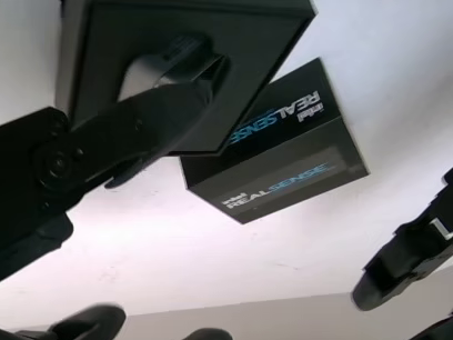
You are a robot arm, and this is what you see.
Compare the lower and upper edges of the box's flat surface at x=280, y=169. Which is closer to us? upper
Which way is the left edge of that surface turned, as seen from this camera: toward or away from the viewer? toward
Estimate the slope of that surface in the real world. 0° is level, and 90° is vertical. 2 deg
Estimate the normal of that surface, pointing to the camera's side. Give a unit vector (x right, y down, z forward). x=0.24, y=0.84, z=-0.48
